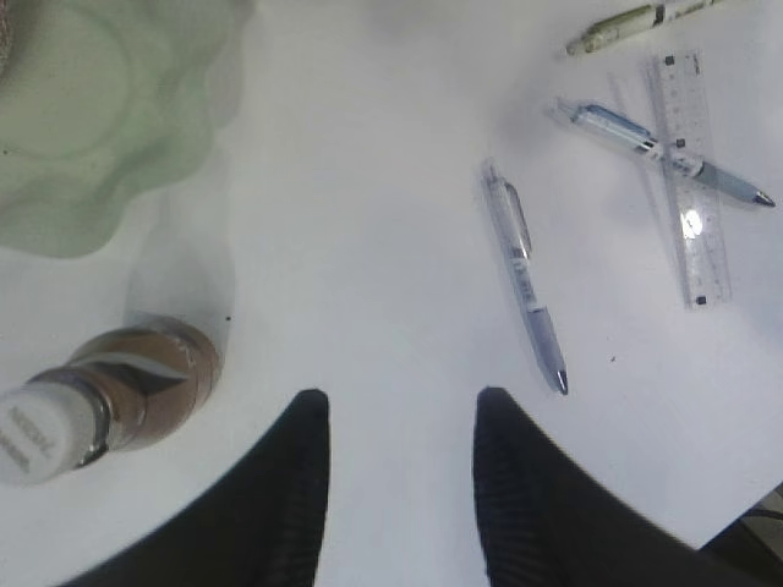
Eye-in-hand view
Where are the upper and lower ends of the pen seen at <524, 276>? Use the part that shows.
<490, 161> and <560, 395>
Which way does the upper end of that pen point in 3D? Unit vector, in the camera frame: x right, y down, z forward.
x=-0.29, y=-0.96, z=-0.04
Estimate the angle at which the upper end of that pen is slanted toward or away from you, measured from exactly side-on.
5° toward
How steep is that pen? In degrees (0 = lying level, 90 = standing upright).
1°
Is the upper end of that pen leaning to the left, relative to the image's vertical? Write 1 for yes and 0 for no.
1
